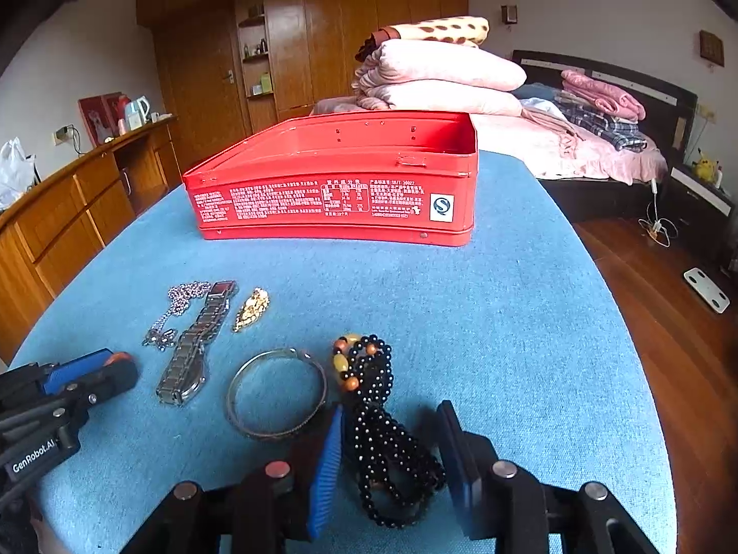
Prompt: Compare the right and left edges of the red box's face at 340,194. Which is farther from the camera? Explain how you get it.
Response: Normal (right, down, forward): x=-0.25, y=0.59, z=-0.77
Result: The left edge.

